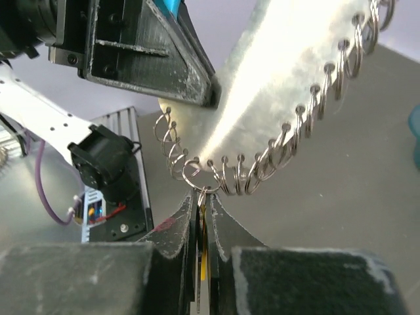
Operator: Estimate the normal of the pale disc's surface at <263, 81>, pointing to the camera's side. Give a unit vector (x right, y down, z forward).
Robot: x=-0.41, y=0.17, z=-0.90
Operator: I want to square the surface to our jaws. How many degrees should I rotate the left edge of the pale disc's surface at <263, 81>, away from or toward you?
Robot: turn it 25 degrees toward me
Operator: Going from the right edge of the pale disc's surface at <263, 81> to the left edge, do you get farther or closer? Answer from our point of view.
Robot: farther
